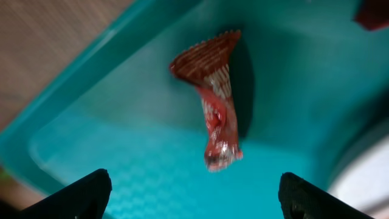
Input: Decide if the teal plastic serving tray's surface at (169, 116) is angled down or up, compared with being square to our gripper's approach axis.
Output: down
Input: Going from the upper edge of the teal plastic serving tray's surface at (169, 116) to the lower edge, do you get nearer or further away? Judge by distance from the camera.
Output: further away
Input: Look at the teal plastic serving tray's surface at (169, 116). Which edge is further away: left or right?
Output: the left edge
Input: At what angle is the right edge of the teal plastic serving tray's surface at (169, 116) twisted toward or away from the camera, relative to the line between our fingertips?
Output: toward the camera by 10 degrees
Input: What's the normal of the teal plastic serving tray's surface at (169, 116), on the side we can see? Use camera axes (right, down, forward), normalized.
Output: x=-0.18, y=0.56, z=-0.81
